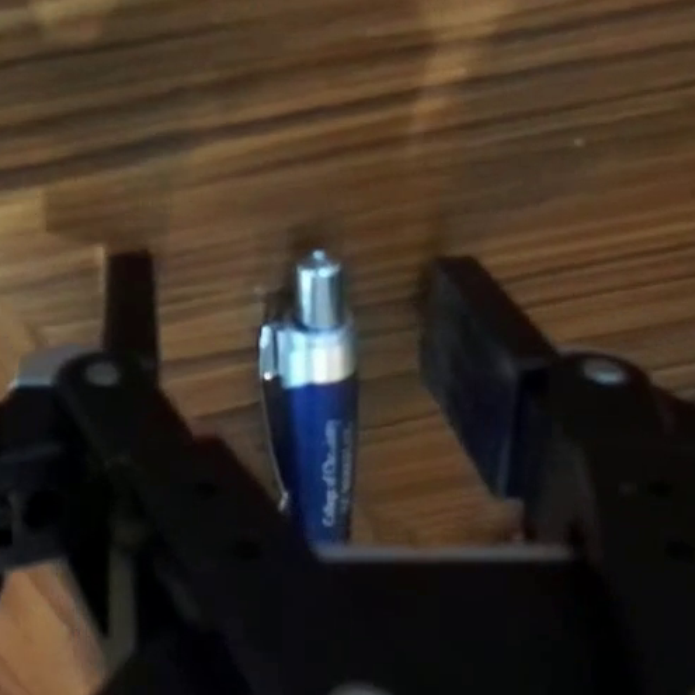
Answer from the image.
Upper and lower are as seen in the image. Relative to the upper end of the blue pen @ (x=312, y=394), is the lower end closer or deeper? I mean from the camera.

Deeper

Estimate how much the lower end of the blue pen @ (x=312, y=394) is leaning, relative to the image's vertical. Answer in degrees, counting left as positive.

-1

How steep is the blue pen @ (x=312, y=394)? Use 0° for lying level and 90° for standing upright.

17°

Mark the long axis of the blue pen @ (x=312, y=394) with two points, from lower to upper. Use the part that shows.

(x=313, y=545) and (x=310, y=250)

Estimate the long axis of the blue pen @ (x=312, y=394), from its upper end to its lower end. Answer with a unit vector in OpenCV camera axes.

x=-0.01, y=0.93, z=0.37

